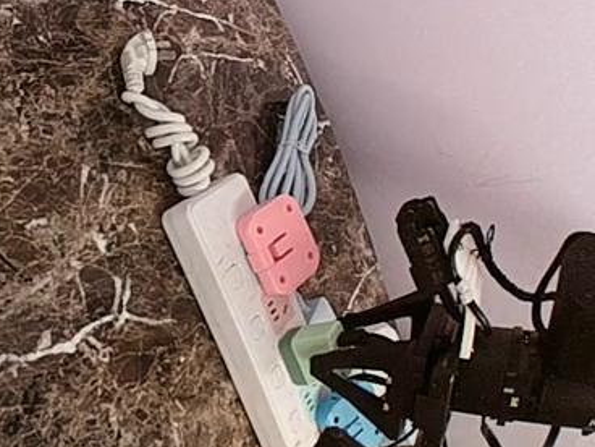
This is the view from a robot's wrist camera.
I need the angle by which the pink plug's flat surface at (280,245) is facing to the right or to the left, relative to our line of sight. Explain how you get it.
Normal (right, down, forward): x=0.71, y=-0.14, z=-0.69
Result: Right by 44 deg
